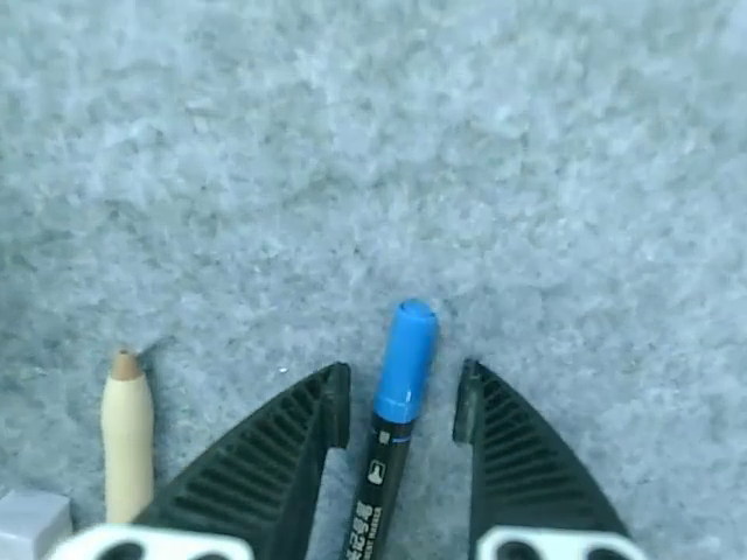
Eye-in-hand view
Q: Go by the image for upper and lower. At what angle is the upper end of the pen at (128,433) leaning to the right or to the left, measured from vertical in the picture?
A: 1° left
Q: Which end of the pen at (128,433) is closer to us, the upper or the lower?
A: upper
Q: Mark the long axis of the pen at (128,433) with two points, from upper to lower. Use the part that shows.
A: (126,350) and (130,521)
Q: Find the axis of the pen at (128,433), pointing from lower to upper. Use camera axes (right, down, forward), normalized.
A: [0.13, -0.94, -0.32]
